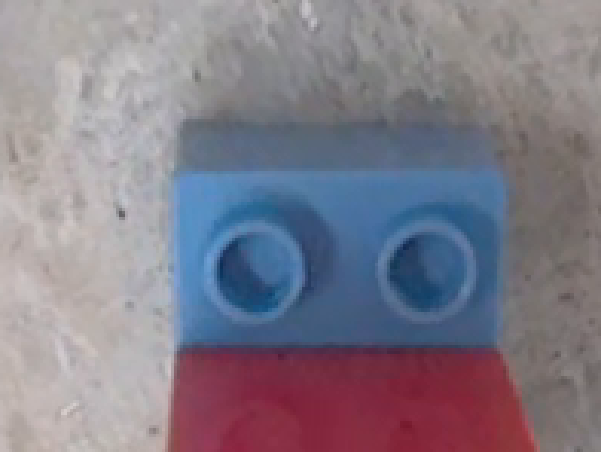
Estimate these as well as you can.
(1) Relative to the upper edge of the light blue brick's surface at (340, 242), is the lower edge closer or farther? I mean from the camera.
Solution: farther
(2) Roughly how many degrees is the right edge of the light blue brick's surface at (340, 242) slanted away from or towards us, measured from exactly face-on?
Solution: 0 degrees
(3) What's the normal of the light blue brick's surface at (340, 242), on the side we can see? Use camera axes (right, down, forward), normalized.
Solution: [-0.02, 0.25, -0.97]
